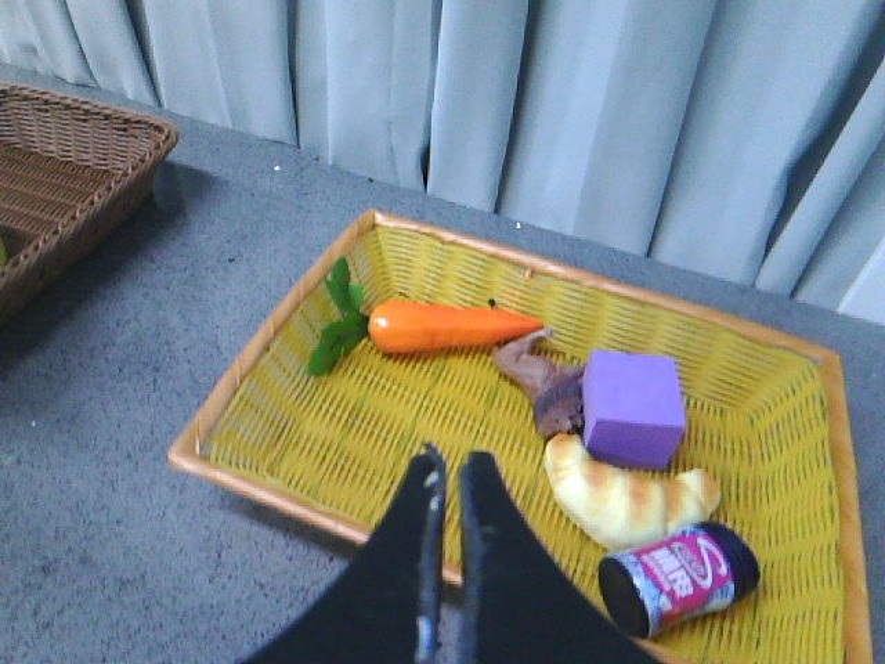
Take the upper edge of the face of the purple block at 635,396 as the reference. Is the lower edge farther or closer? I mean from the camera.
Closer
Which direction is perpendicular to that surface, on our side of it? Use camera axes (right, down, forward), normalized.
x=0.03, y=-0.68, z=-0.73
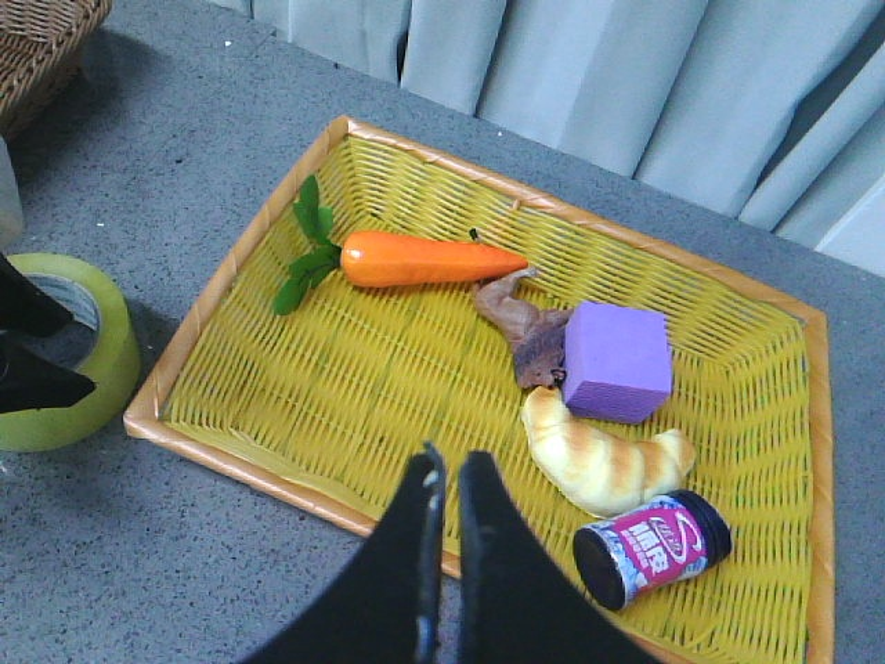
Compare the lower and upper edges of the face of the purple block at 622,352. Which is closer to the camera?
Lower
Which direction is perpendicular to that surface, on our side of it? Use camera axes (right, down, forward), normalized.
x=0.14, y=-0.51, z=-0.85
